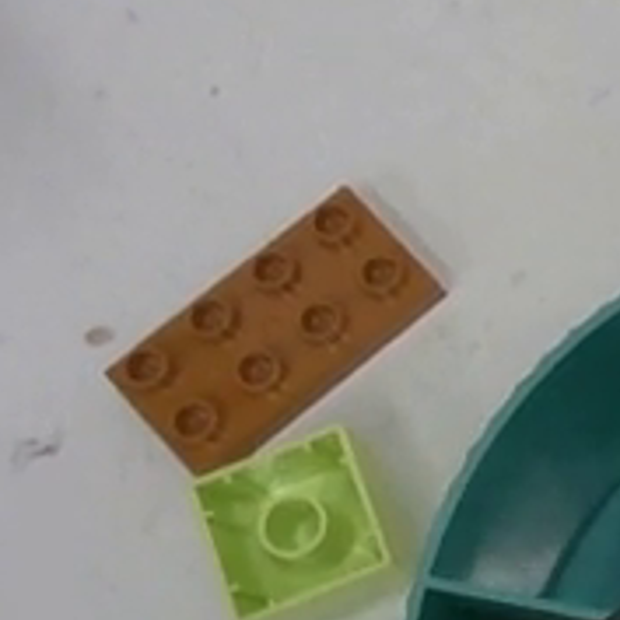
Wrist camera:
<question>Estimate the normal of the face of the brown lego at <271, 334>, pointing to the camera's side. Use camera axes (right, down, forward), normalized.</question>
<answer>[-0.32, -0.34, -0.88]</answer>
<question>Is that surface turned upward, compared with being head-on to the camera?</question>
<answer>Yep.</answer>
